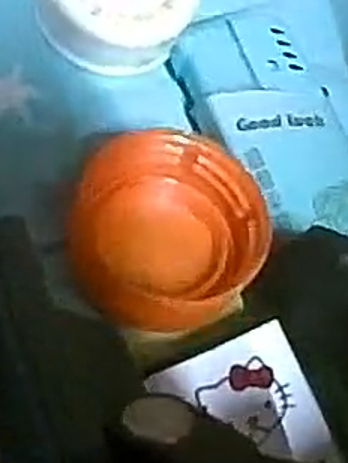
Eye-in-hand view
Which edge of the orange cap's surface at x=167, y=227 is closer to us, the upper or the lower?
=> Lower.
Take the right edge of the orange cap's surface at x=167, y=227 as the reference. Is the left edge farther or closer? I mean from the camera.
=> Closer.
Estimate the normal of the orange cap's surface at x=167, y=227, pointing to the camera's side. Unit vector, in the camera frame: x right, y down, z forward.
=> x=0.32, y=-0.36, z=-0.88
